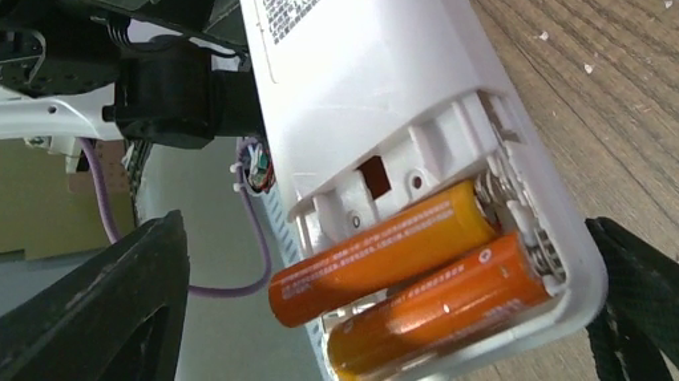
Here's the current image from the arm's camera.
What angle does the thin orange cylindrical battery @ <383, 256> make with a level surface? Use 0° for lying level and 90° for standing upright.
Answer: 21°
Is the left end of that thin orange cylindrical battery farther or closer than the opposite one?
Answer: farther
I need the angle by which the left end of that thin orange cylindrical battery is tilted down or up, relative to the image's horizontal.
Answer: 24° down
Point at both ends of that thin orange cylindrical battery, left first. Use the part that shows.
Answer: <271, 307> and <487, 208>
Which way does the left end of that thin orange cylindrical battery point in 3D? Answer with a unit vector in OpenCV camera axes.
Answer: [-0.75, 0.39, 0.53]
